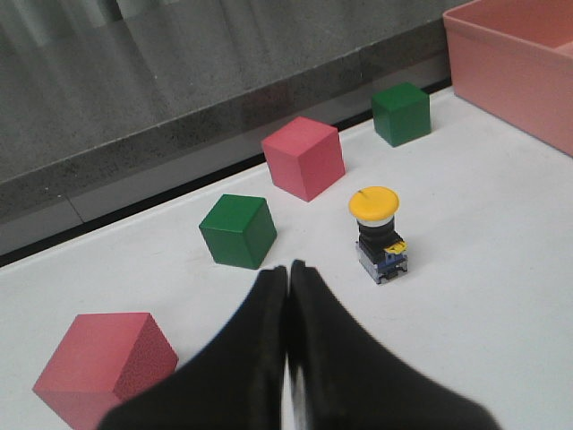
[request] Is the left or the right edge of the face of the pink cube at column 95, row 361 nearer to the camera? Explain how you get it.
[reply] Normal (right, down, forward): [-0.25, -0.73, -0.64]
Result: Right.
